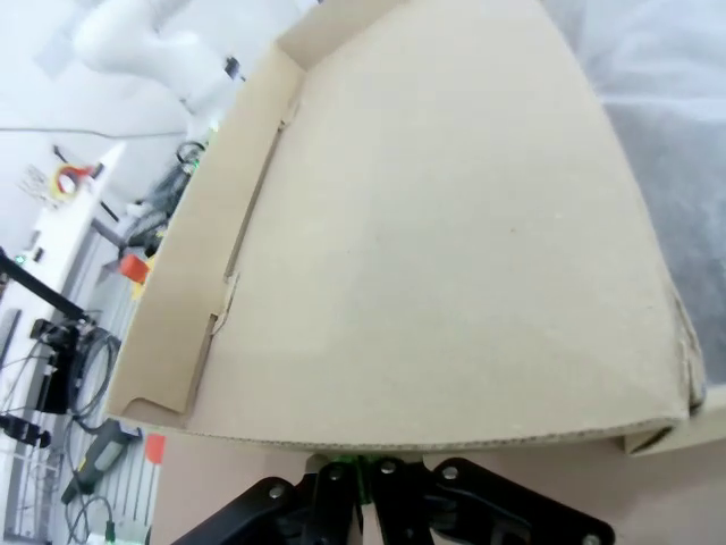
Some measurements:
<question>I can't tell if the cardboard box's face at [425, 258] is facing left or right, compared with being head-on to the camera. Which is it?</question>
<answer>Left.</answer>
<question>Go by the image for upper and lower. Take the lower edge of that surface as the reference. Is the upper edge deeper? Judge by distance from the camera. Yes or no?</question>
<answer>Yes.</answer>
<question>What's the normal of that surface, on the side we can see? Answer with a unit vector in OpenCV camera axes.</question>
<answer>(-0.61, -0.46, -0.65)</answer>
